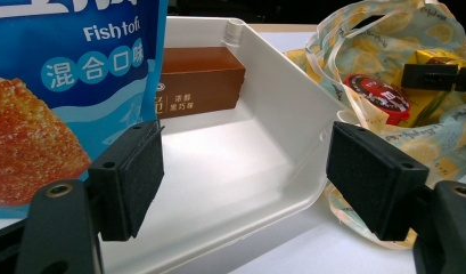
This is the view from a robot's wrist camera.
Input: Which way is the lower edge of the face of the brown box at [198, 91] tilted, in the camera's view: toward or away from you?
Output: Away.
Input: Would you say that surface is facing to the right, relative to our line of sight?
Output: Yes.
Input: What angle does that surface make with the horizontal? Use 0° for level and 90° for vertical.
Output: 89°.
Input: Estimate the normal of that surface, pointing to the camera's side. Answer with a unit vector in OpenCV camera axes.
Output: (0.48, 0.67, -0.57)
